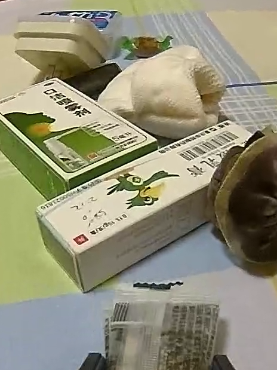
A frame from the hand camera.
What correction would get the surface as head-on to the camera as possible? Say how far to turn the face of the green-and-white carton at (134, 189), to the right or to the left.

turn it right by 5 degrees

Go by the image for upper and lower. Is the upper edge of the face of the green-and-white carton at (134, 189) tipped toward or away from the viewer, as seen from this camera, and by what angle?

away by 51 degrees

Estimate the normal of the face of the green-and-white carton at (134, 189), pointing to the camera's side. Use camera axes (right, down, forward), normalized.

(-0.04, -0.78, -0.62)

